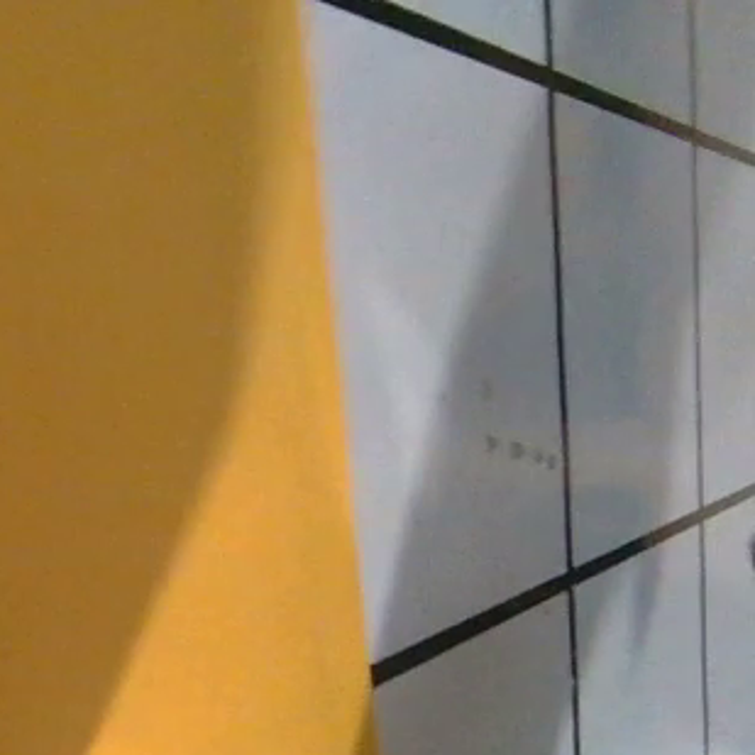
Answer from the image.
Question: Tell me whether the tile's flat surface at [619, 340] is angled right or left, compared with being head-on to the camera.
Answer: Right

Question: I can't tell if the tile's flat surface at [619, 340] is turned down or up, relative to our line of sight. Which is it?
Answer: Up

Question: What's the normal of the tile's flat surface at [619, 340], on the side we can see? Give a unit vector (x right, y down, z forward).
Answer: [0.89, -0.10, -0.45]

